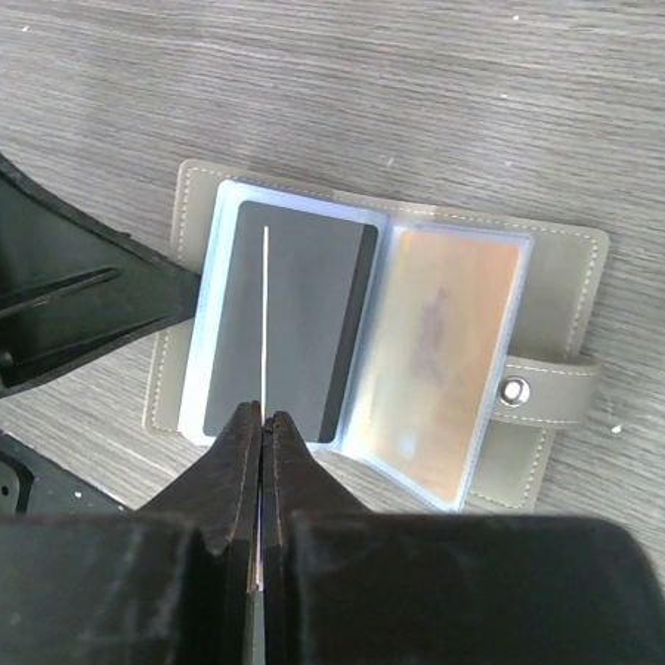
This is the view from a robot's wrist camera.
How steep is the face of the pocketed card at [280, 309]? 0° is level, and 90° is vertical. 28 degrees
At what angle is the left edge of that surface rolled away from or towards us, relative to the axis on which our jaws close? 2 degrees towards
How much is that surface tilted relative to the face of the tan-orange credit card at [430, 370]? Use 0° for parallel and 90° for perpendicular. 56 degrees
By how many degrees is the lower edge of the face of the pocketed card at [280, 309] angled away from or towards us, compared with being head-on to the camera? 5 degrees away
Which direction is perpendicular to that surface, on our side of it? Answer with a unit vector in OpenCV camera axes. [0.14, 0.13, -0.98]
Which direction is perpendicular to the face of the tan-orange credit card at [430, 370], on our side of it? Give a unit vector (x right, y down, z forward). [-0.73, -0.07, -0.69]
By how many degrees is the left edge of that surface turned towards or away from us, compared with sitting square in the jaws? 52 degrees away
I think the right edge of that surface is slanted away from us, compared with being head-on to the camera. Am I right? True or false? false
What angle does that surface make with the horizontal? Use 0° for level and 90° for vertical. 27 degrees
